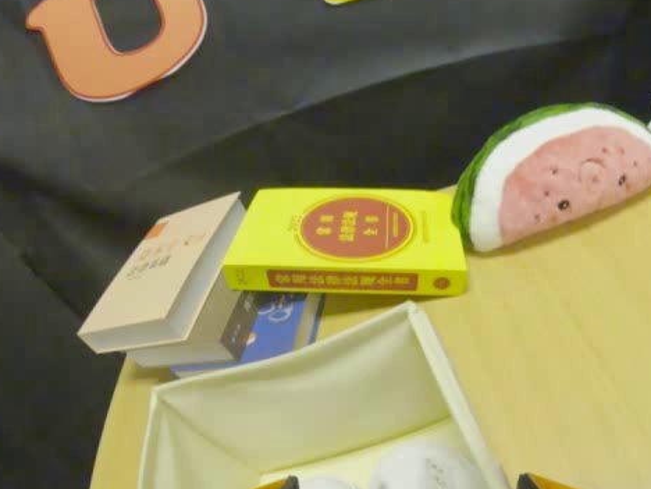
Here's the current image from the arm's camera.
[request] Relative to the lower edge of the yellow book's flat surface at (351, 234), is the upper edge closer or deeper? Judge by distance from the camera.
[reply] deeper
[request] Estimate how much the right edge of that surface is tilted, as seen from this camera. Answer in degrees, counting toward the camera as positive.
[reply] 3
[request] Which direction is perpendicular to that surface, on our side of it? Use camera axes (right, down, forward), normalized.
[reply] (-0.08, -0.75, -0.66)
